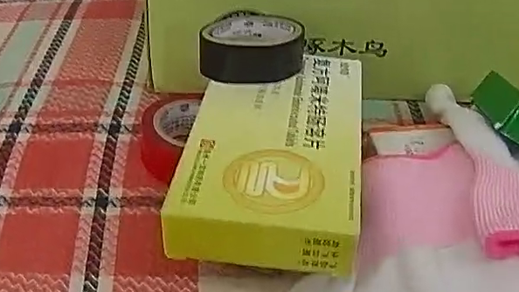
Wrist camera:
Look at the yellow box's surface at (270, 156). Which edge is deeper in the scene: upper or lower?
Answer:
The upper edge
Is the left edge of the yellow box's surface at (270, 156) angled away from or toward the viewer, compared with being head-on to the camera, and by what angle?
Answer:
4° toward the viewer
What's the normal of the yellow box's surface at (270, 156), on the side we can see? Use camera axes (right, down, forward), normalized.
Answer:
(0.04, -0.80, -0.60)
